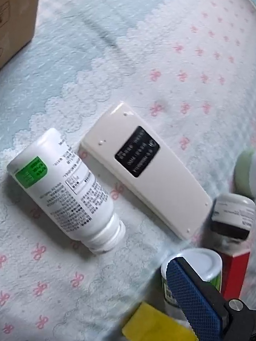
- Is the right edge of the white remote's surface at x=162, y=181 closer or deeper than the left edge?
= Deeper
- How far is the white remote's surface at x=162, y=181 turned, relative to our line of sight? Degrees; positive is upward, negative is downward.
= -6
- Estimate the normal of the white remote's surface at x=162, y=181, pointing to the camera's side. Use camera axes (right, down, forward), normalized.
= x=0.45, y=0.03, z=-0.89
